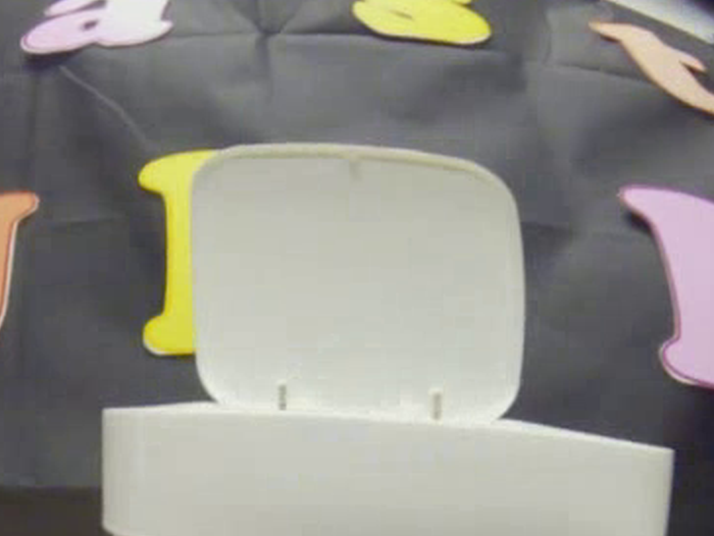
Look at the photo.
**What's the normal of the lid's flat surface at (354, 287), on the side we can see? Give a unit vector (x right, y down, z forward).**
(0.03, -0.15, -0.99)

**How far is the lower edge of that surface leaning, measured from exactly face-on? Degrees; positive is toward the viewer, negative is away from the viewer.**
7

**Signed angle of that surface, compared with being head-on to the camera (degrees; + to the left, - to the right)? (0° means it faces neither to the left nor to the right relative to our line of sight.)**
-2

